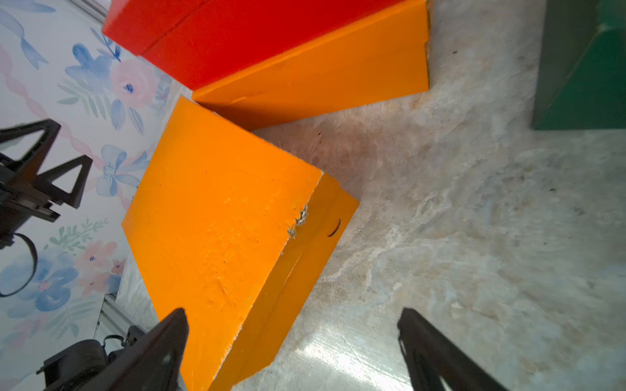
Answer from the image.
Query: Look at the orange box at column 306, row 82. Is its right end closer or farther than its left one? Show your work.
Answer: Ends: right column 429, row 46; left column 199, row 113
Axis, left to right (right, down, forward): [0.88, 0.02, -0.47]
Result: closer
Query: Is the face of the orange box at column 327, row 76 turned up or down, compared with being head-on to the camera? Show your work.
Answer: Normal (right, down, forward): [-0.12, 0.98, -0.18]
Result: down
